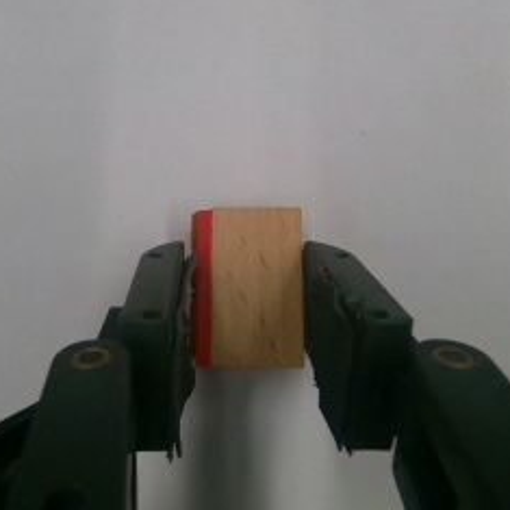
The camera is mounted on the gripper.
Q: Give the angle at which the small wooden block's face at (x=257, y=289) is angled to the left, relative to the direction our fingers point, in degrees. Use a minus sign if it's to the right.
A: -1
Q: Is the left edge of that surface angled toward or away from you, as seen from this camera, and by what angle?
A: 8 degrees toward me
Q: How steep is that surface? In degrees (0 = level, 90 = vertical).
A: 4 degrees
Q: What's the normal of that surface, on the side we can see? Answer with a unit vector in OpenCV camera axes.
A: [0.13, -0.14, -0.98]
